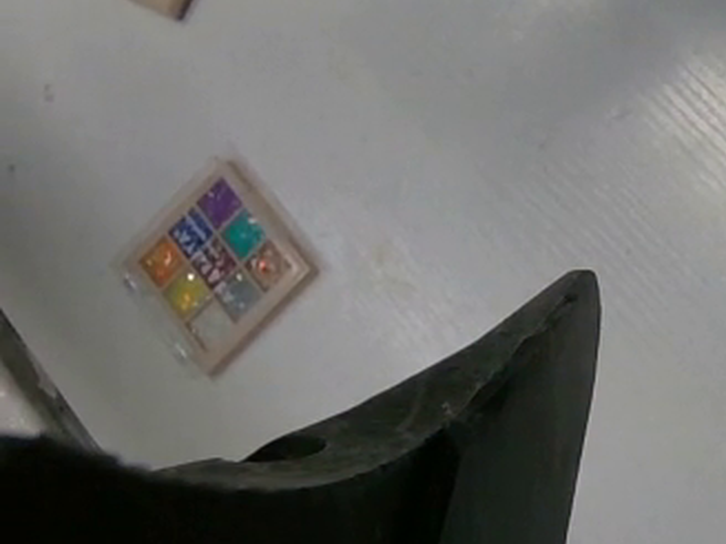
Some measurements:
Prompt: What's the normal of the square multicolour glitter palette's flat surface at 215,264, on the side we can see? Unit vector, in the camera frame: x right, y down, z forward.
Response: (-0.54, -0.02, -0.84)

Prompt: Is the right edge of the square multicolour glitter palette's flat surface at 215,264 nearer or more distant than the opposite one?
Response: Nearer.

